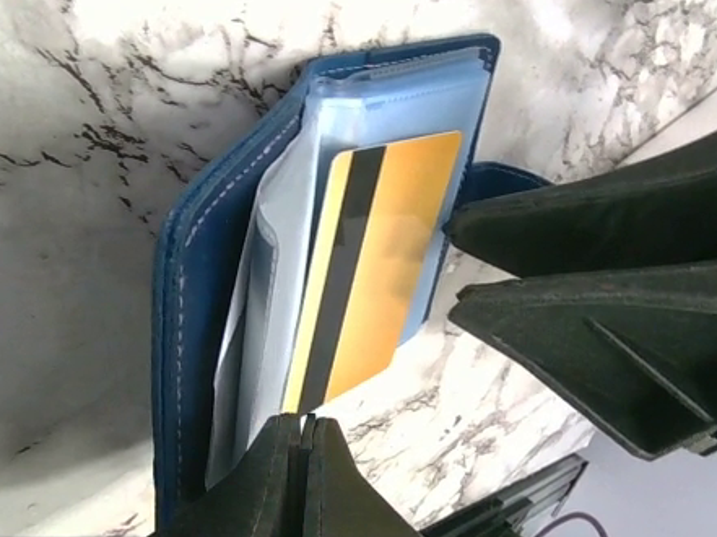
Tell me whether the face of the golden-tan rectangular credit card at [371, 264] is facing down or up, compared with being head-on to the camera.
Down.
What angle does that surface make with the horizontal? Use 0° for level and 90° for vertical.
2 degrees.
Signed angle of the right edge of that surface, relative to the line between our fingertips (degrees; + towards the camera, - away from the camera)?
-47
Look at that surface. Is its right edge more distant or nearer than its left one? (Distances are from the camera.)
More distant.
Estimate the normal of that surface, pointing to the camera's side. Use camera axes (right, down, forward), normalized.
x=0.75, y=0.43, z=-0.50
